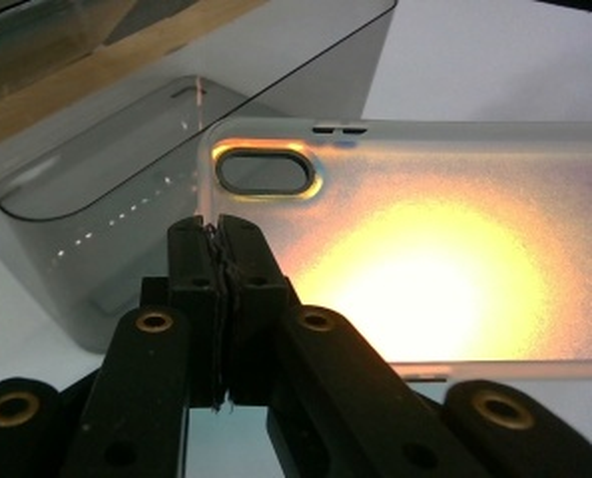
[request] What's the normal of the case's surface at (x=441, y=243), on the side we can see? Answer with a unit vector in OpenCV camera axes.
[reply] x=0.25, y=-0.36, z=-0.90
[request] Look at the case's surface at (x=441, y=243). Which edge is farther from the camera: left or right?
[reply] Right.
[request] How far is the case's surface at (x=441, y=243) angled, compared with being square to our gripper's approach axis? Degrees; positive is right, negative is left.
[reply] -1
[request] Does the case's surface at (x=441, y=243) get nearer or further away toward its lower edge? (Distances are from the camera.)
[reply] Nearer.
